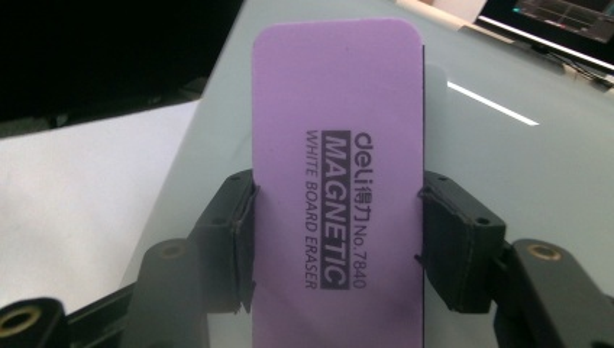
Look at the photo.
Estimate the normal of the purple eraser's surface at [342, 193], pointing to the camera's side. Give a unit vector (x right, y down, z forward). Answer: [-0.09, 0.01, -1.00]
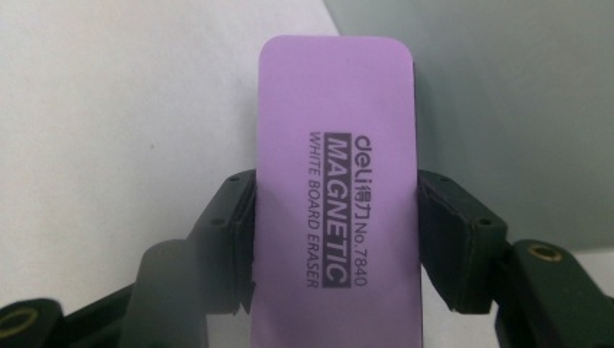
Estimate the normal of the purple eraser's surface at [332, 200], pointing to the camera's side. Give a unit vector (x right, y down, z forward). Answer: [-0.01, -0.07, -1.00]
